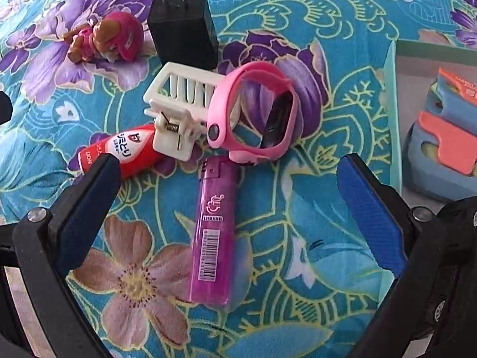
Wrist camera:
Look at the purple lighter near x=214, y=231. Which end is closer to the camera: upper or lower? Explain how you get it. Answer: Ends: lower x=211, y=306; upper x=219, y=155
Axis, upper to lower (right, down, forward): [-0.01, 0.94, -0.35]
Result: Lower.
